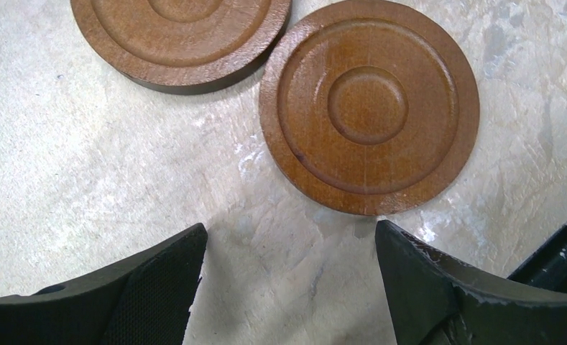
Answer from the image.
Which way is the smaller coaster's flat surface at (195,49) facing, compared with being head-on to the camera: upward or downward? Up.
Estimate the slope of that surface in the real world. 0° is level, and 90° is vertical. 5 degrees.
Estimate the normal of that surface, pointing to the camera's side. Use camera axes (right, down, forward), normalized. [-0.04, -0.20, -0.98]
